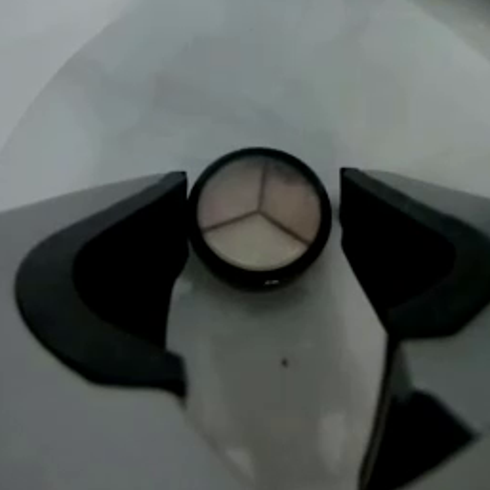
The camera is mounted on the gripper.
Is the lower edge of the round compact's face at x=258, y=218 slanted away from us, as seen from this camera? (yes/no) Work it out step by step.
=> Normal (right, down, forward): (-0.03, -0.19, -0.98)
Result: No.
